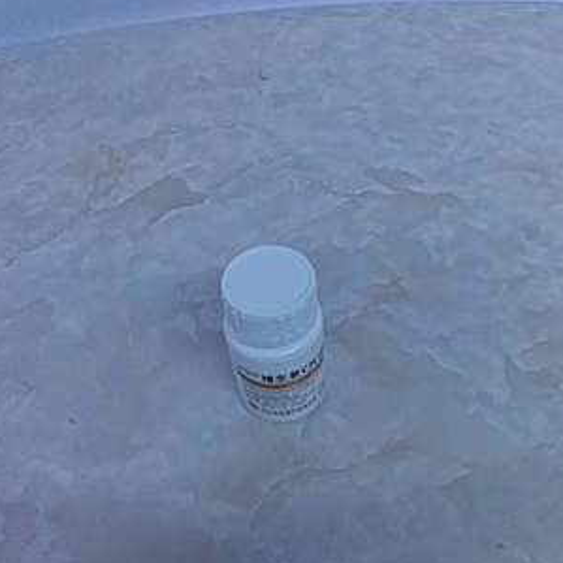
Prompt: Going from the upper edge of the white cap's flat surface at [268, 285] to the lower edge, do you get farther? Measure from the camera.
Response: No.

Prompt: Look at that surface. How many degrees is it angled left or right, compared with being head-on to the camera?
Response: Left by 10°.

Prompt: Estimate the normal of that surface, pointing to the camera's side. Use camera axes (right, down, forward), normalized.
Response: (-0.12, -0.60, -0.79)

